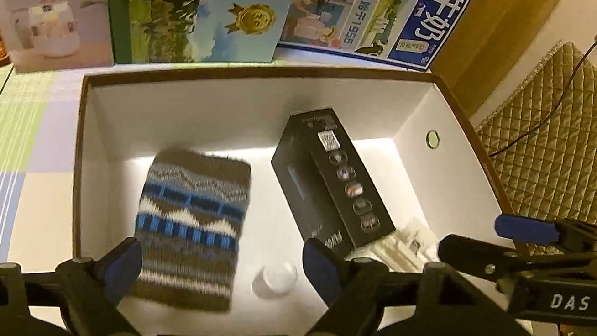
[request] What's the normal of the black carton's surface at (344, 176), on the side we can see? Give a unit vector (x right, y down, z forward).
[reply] [0.30, -0.50, -0.81]
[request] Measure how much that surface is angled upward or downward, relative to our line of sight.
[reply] 31° up
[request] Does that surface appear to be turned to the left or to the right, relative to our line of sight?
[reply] Right
